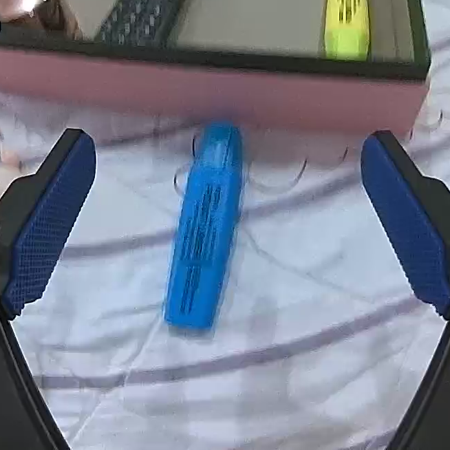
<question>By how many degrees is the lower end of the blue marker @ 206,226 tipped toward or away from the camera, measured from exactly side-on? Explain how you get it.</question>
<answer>Ends: lower 186,328; upper 225,123
Axis, upper to lower (right, down, forward): x=-0.16, y=0.96, z=-0.25
Result: 15 degrees toward</answer>
